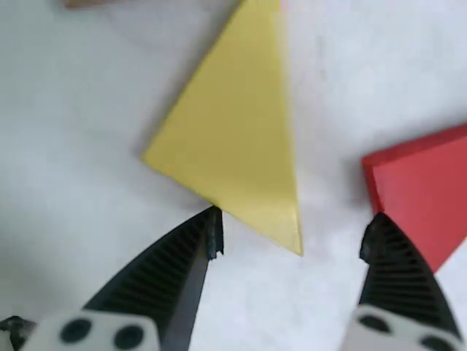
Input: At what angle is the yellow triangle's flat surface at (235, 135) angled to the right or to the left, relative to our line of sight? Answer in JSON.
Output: {"direction": "none", "degrees": 0}
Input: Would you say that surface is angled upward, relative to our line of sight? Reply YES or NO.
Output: NO
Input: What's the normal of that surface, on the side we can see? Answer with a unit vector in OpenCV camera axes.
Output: [0.00, 0.39, -0.92]
